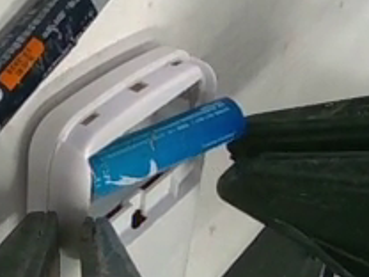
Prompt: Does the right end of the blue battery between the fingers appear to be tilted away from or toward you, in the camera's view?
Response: Away.

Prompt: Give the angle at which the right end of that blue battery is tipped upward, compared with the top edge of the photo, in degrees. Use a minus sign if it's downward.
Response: 23

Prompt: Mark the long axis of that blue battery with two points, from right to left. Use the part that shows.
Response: [242, 113] and [85, 179]

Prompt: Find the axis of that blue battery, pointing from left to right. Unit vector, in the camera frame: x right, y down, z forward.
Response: [0.73, -0.31, 0.60]

